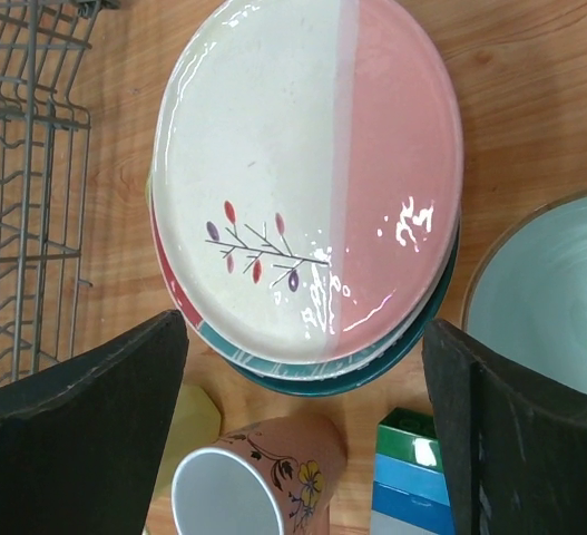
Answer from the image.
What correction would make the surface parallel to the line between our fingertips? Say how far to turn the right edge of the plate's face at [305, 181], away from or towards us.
Turn it 33° away from us

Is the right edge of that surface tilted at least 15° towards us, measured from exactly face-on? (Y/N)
Y

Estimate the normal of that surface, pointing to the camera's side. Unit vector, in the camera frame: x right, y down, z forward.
[-0.61, 0.11, -0.79]

